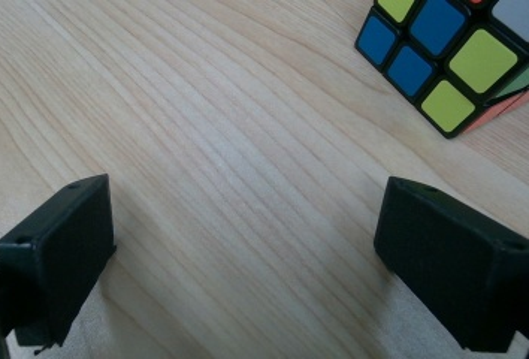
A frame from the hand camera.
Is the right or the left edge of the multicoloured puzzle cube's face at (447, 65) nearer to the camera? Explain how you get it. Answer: Normal (right, down, forward): [-0.85, 0.40, -0.33]
Result: Right.
